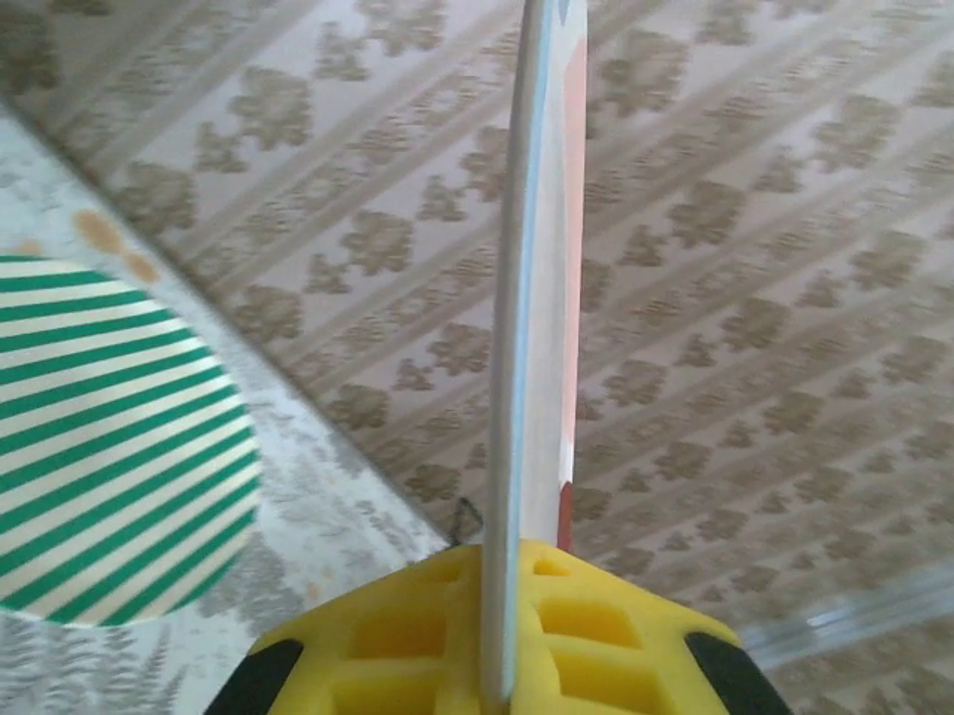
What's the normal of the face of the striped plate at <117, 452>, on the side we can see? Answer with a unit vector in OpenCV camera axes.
(0.84, -0.46, -0.29)
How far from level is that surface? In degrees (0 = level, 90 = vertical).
1 degree
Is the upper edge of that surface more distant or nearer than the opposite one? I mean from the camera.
more distant
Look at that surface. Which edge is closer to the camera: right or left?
the left edge
